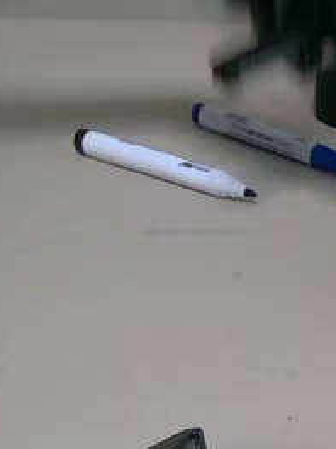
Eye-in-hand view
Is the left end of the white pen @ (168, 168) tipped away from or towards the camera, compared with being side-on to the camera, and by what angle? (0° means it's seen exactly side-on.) 33° away from the camera
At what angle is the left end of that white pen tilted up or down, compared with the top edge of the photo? 18° up
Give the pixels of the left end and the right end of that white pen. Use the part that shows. (73, 138) and (256, 196)
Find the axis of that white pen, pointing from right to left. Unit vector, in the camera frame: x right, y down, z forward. x=-0.81, y=-0.26, z=0.52
